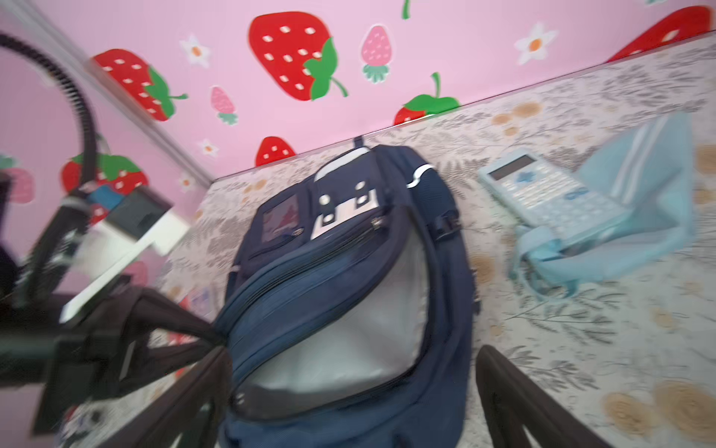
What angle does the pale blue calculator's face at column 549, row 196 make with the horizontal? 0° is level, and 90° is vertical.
10 degrees

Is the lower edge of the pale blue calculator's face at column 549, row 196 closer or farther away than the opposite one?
Closer

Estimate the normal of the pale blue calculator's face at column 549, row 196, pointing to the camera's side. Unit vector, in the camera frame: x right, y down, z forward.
(-0.46, -0.67, -0.58)

